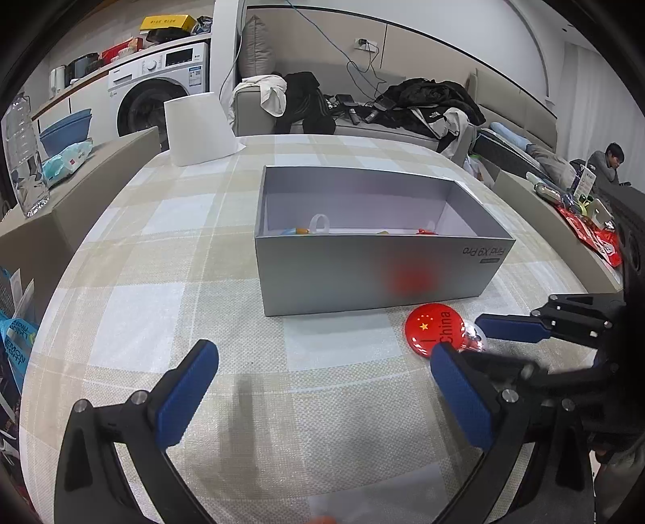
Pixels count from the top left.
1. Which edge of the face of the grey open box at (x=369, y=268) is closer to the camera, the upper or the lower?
The upper edge
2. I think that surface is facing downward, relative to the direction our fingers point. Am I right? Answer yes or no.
Yes
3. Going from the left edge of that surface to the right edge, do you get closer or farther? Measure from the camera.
Farther
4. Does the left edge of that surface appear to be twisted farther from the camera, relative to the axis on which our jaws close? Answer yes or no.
No
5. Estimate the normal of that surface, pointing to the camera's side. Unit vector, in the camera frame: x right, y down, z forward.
(0.17, 0.67, -0.72)
